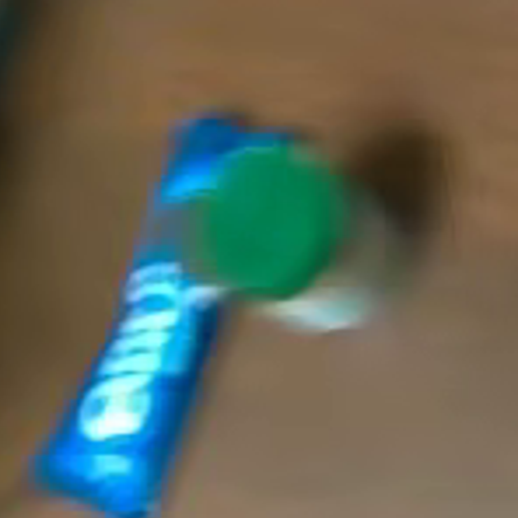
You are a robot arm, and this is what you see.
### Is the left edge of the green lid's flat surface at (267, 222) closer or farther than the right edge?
farther

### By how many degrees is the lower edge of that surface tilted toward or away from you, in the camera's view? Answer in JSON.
{"direction": "toward", "degrees": 18}

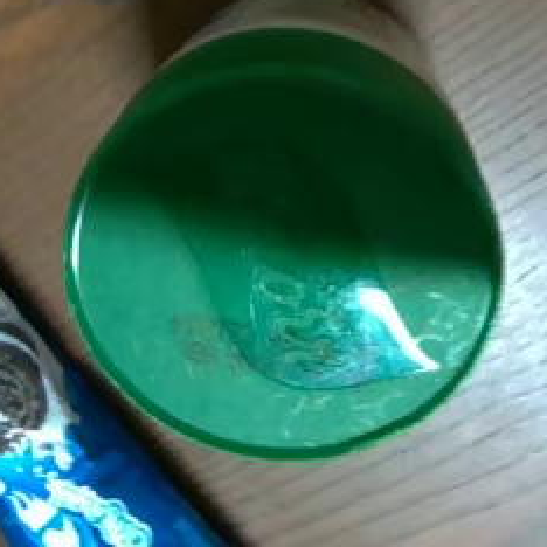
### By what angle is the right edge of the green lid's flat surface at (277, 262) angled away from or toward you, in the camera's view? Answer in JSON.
{"direction": "toward", "degrees": 5}

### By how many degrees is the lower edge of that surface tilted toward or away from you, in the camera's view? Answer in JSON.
{"direction": "away", "degrees": 25}

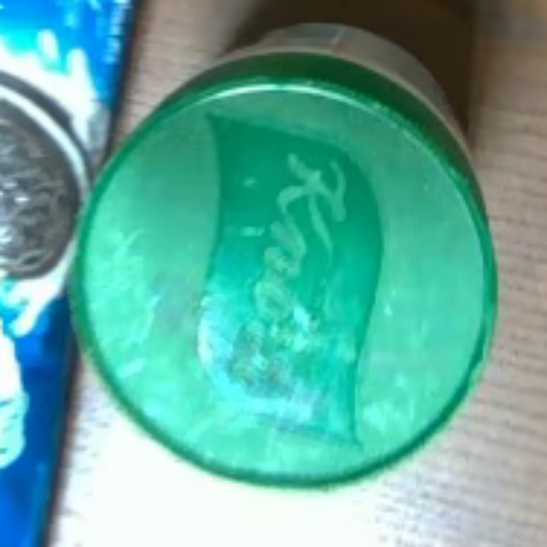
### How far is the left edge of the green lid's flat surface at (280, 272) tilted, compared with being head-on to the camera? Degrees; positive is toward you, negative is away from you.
-6

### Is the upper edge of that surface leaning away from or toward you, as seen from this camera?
toward

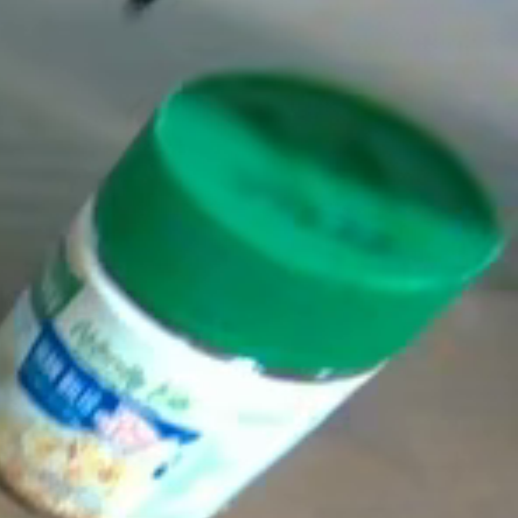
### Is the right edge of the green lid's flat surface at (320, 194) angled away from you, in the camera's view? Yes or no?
yes

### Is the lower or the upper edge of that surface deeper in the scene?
the upper edge

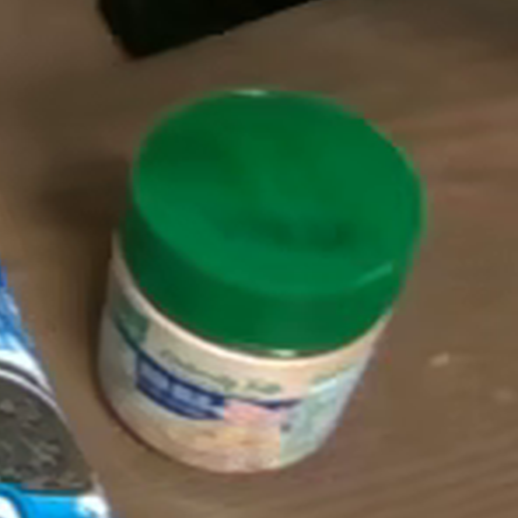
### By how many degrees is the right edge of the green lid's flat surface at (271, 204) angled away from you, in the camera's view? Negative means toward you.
15

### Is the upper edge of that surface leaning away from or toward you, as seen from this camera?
away

